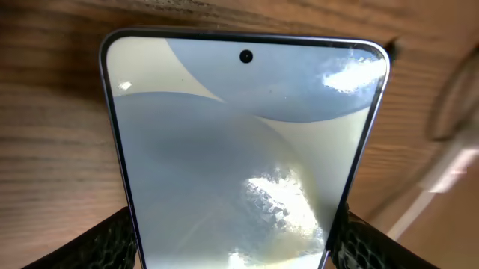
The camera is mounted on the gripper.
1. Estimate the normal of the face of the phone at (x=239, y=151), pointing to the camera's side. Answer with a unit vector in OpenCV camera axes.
[0.05, 0.40, -0.91]
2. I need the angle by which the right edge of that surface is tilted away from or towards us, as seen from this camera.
3 degrees away from us
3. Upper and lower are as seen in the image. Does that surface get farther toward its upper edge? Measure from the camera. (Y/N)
N
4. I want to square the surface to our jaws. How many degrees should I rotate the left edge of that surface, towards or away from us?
Turn it 3 degrees away from us
